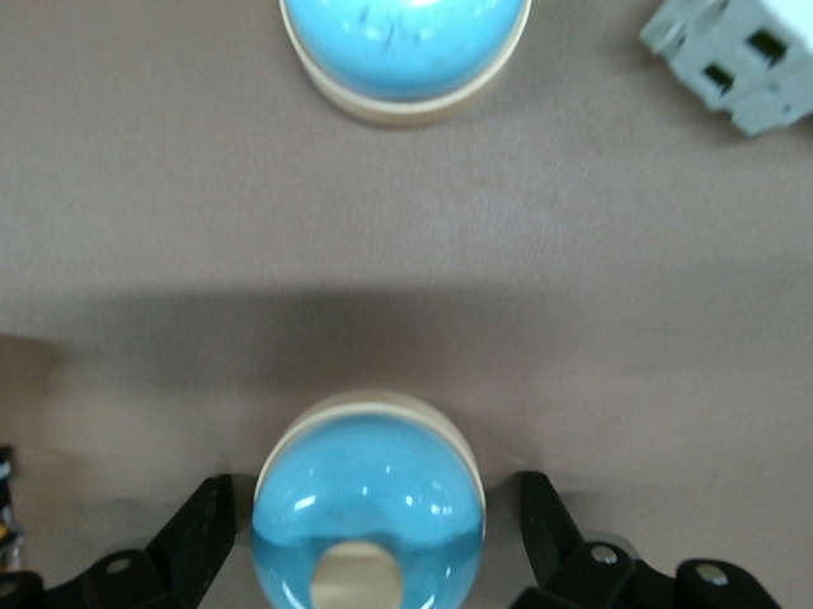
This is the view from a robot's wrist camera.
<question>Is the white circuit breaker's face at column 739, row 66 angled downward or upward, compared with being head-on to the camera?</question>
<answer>down</answer>
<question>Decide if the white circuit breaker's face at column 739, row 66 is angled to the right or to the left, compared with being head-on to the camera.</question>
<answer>left</answer>
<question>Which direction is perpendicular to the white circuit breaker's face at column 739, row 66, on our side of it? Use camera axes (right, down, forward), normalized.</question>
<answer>(-0.65, 0.76, 0.05)</answer>
